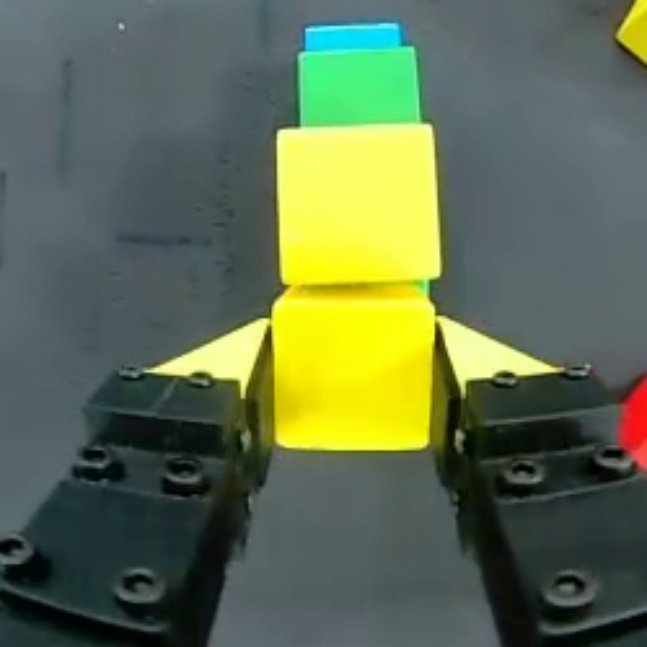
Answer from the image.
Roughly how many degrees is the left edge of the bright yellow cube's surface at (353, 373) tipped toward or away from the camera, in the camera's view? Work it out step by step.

Normal (right, down, forward): [-0.10, 0.31, -0.95]
Result: 3° away from the camera.

